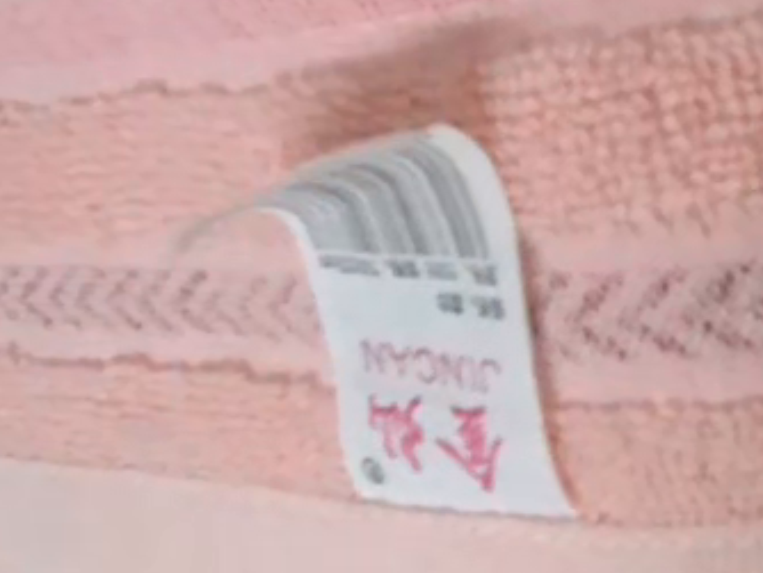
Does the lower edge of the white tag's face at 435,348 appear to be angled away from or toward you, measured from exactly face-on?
Away from me.
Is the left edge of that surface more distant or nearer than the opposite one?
More distant.
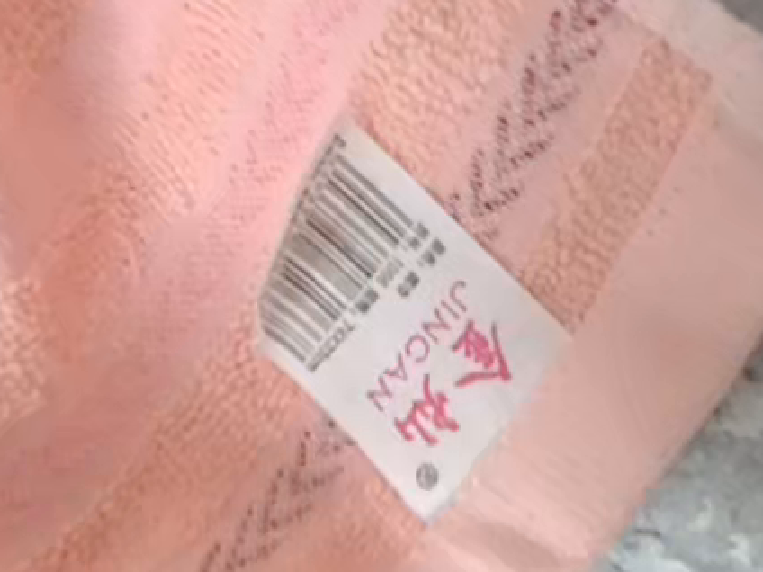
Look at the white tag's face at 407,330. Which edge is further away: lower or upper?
The lower edge.
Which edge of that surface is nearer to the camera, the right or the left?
The right edge.
